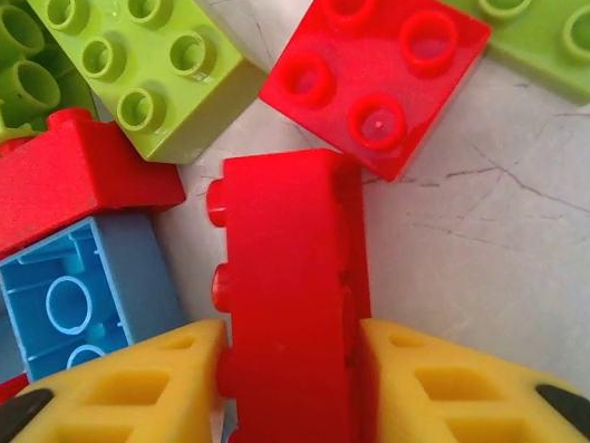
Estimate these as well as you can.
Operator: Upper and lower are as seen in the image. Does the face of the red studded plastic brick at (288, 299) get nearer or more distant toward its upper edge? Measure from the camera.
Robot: Nearer.
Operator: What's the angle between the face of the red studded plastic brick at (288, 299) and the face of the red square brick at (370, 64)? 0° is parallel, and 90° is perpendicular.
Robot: 6 degrees.
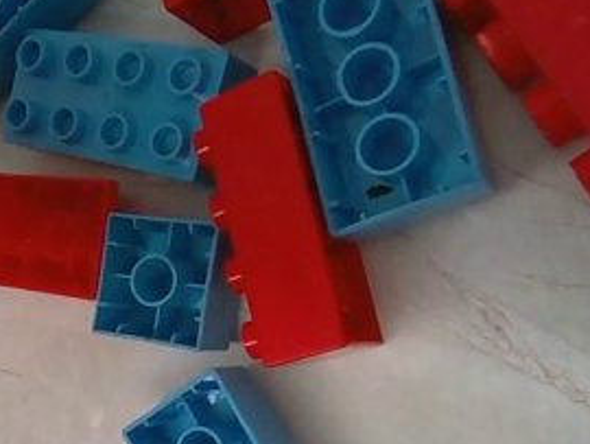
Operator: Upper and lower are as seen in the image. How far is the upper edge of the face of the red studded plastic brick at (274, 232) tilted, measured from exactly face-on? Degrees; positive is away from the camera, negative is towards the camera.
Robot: 6
